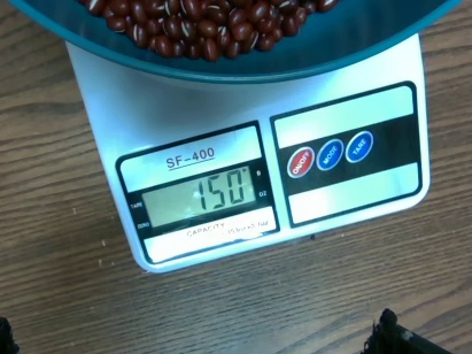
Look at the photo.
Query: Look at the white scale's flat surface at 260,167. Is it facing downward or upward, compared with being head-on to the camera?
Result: Downward.
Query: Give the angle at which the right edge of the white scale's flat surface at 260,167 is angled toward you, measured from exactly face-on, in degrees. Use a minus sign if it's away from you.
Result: -12
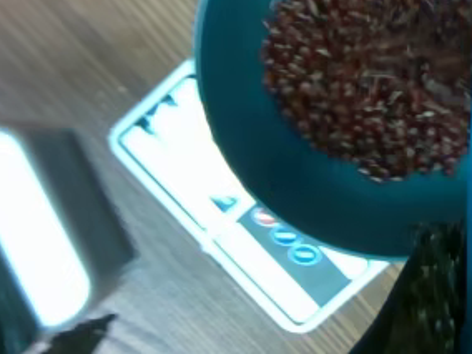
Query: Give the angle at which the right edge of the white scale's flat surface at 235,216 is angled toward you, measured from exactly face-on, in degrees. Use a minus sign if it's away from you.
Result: 23
